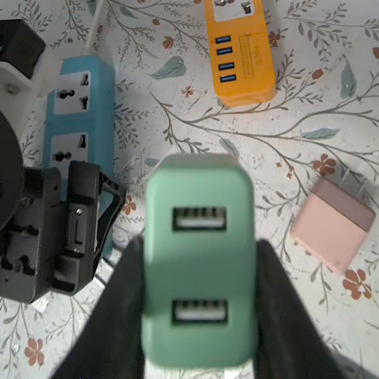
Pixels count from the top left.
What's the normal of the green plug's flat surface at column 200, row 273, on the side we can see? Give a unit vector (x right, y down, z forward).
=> (-0.06, 0.16, -0.99)
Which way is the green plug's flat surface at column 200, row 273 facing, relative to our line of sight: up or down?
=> down
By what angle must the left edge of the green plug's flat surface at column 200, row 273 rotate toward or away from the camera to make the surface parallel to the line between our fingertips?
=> turn it 2° toward the camera
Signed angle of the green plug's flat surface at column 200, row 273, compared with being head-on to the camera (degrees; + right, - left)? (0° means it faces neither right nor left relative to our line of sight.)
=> -2
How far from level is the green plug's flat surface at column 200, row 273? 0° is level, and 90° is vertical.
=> 14°
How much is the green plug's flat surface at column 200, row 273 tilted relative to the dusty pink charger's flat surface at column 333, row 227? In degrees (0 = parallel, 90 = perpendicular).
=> 14°
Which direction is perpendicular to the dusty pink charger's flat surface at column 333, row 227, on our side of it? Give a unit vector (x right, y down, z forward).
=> (-0.27, 0.03, -0.96)
